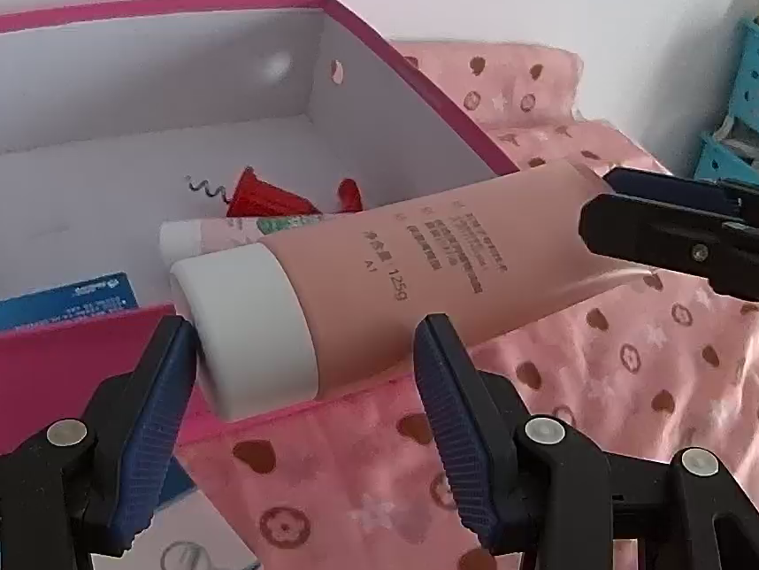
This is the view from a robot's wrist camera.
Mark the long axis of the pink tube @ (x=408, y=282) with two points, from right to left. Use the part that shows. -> (x=619, y=203) and (x=192, y=347)
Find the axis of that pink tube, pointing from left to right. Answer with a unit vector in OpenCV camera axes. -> x=0.83, y=-0.26, z=0.49
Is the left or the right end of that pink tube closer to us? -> The left end
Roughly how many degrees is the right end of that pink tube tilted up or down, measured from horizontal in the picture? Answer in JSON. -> {"direction": "up", "degrees": 19}
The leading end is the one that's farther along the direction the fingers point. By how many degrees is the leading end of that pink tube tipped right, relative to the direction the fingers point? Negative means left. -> 64
